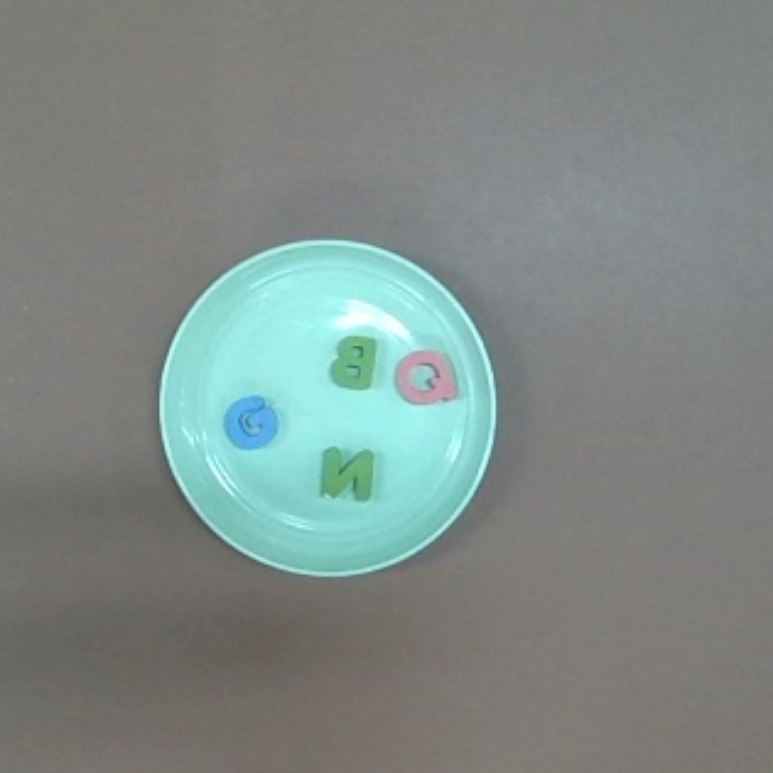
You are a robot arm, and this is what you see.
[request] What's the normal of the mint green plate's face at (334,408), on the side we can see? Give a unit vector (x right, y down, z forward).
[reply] x=-0.01, y=0.05, z=-1.00
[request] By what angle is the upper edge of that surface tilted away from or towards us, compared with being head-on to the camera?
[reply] 4° towards
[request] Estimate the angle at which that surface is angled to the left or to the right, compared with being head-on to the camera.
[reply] 4° left
